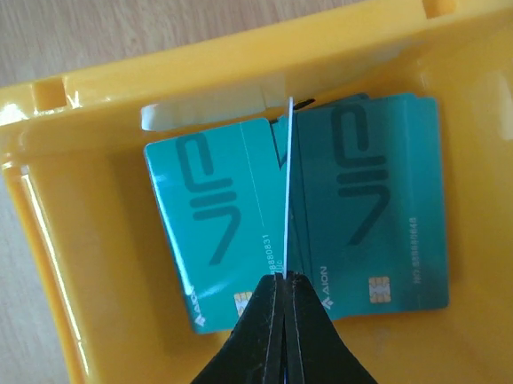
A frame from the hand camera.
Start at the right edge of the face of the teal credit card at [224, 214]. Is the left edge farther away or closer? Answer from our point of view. Farther away
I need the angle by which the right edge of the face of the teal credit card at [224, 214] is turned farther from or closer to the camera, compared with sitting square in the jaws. 6° closer
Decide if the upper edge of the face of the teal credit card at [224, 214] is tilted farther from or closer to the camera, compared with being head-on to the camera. Closer
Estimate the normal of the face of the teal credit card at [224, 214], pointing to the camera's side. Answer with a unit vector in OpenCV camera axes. x=-0.19, y=0.18, z=-0.96
